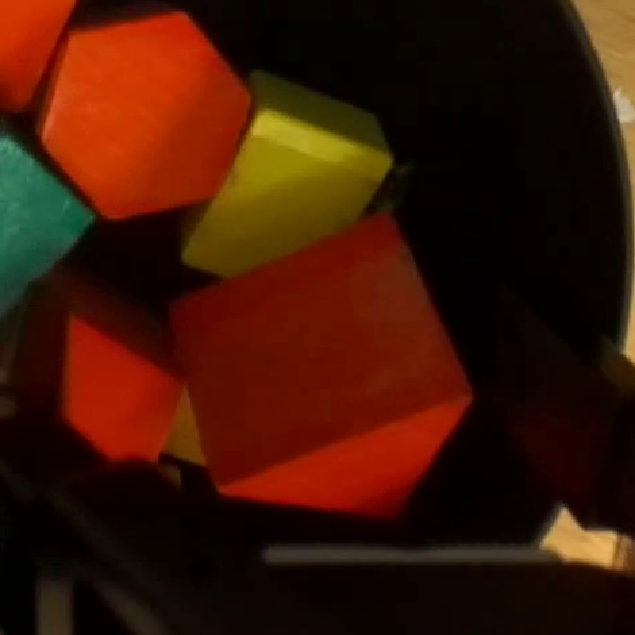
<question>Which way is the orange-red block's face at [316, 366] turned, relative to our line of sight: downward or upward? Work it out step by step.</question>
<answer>Normal (right, down, forward): [-0.28, -0.51, -0.81]
Result: up</answer>
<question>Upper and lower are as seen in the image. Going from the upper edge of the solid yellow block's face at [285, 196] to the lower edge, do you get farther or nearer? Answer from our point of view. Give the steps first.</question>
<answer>Normal (right, down, forward): [0.14, 0.65, -0.75]
Result: farther</answer>
